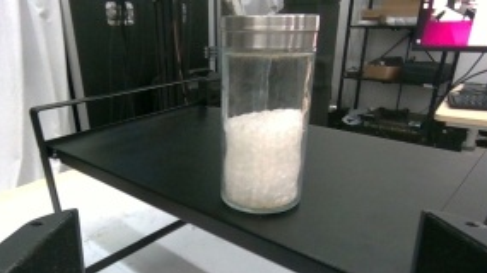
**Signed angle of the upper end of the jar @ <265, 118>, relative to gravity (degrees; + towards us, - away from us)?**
0

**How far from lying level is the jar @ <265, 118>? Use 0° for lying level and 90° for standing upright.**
88 degrees.

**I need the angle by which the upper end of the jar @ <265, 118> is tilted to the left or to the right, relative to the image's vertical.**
1 degree right.

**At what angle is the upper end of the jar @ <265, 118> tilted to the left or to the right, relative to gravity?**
2 degrees left.

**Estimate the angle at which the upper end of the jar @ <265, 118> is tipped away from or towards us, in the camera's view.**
14 degrees towards.

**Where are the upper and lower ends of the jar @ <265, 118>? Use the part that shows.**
<266, 14> and <263, 212>

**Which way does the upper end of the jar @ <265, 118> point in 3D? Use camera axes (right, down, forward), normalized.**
[-0.02, -0.96, -0.28]

